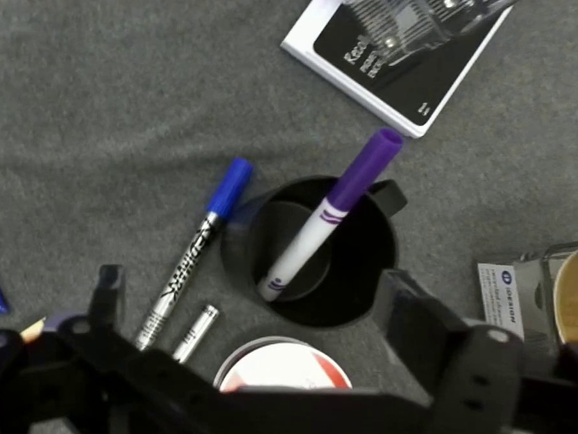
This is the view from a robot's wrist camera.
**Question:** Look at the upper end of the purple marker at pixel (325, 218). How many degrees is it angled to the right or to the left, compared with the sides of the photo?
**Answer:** 39° right

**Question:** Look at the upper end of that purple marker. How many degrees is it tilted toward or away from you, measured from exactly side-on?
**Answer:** 34° toward

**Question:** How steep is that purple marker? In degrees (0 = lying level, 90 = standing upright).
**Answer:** 46°

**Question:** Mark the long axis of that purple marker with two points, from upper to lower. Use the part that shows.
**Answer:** (395, 131) and (262, 297)

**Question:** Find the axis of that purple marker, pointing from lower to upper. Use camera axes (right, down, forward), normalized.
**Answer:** (0.47, -0.68, -0.57)

